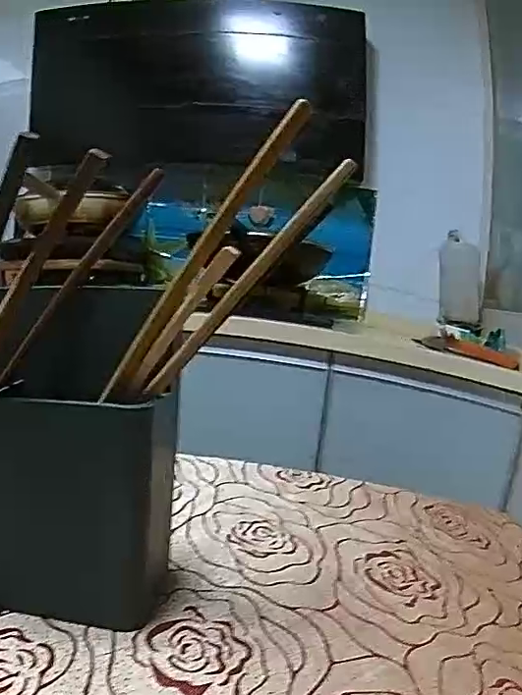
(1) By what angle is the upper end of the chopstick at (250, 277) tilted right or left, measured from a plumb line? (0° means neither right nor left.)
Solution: Right by 35°
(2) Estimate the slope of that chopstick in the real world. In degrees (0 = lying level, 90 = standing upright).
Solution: 55°
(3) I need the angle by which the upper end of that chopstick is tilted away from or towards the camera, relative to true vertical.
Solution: Away from the camera by 8°
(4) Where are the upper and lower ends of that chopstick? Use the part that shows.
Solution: (356, 163) and (147, 399)
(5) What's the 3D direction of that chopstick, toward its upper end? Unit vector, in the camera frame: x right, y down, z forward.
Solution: [0.65, -0.76, 0.04]
